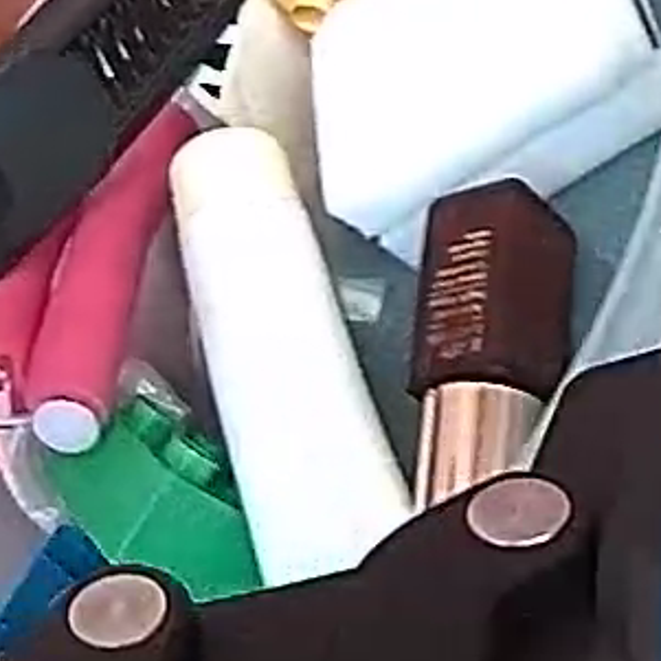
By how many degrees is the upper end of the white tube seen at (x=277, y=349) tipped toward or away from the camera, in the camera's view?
away by 28°
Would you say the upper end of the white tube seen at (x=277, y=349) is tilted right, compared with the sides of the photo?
no
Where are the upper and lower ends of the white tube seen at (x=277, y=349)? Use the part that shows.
(x=218, y=129) and (x=349, y=566)
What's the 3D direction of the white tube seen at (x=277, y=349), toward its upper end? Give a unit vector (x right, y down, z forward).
x=-0.26, y=-0.85, z=0.46
